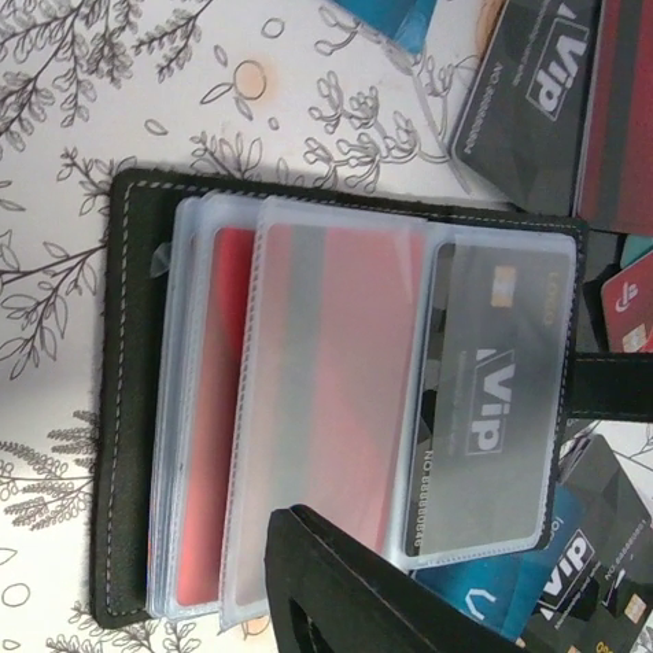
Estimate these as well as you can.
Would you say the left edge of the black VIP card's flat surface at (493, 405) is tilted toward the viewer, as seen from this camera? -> yes
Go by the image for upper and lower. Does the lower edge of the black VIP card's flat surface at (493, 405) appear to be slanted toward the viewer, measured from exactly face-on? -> no
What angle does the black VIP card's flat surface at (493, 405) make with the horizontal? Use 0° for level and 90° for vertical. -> 2 degrees
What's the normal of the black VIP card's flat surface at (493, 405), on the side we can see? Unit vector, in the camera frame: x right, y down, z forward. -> (0.71, 0.14, -0.69)
